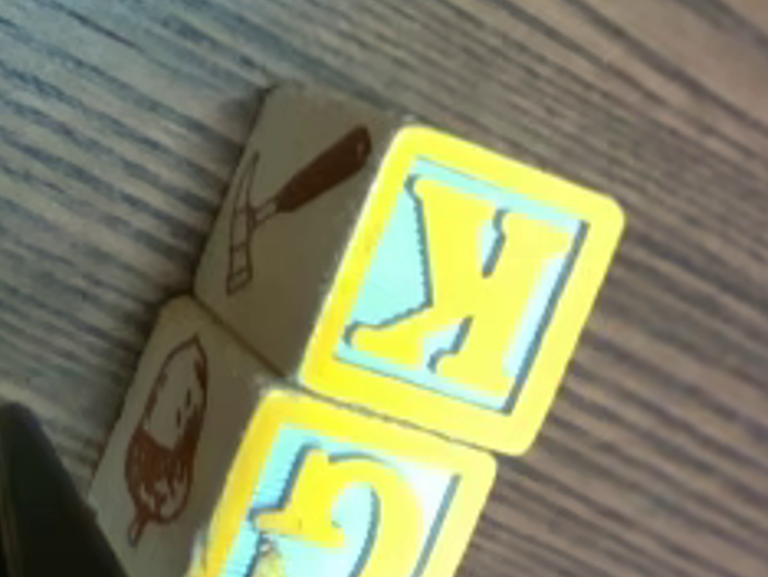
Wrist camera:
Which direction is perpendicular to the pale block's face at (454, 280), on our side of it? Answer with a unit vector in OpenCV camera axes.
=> (0.47, 0.29, -0.83)
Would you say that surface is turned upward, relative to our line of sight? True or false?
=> false
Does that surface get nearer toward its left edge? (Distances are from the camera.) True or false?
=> true
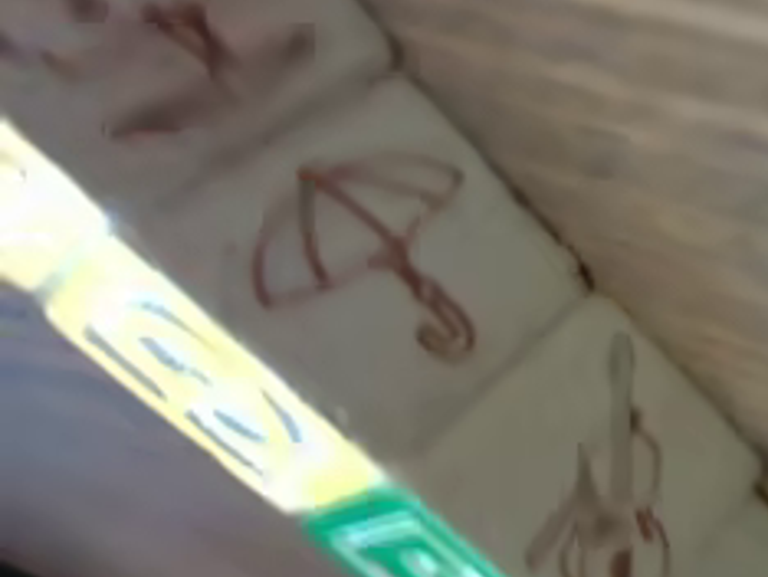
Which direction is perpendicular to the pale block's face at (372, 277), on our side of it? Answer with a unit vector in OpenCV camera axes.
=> (0.35, -0.21, -0.91)
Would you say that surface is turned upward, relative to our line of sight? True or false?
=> true
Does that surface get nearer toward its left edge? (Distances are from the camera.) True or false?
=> true
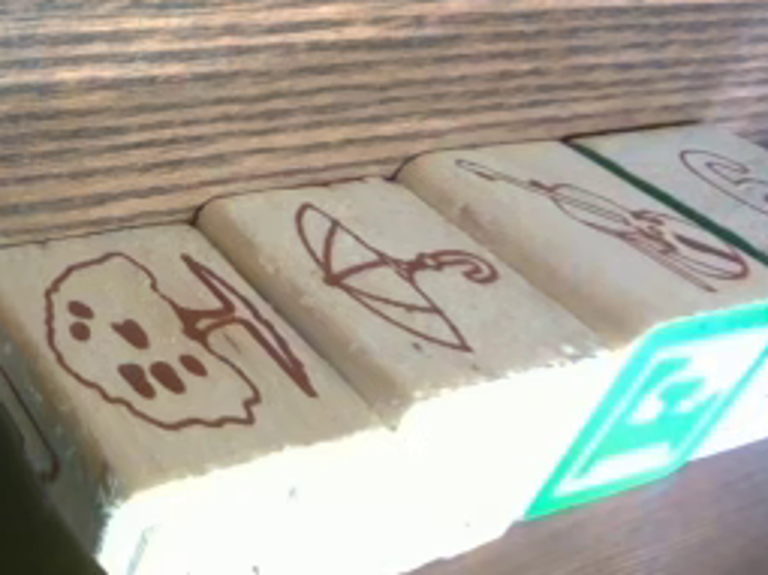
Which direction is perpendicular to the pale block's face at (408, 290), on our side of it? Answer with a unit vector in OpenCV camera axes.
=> (0.38, -0.76, -0.53)
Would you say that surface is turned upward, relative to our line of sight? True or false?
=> true
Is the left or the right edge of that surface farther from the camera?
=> right
